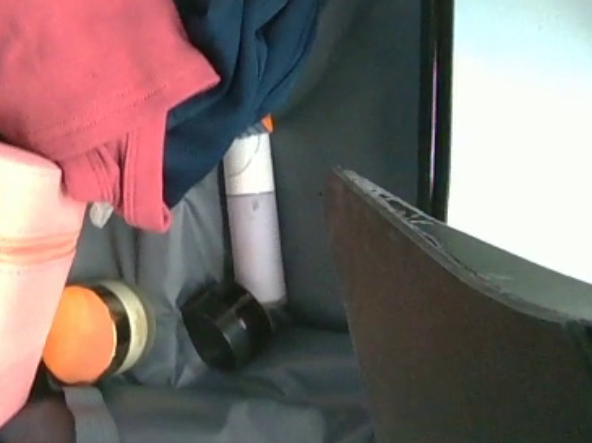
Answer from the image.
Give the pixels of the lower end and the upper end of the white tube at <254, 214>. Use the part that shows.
<261, 307> and <247, 125>
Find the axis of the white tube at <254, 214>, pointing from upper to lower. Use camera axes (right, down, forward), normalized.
(0.06, 0.99, 0.14)
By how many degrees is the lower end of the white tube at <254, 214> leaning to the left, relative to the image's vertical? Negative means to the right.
-4
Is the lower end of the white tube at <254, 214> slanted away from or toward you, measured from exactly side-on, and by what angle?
away from me by 8°
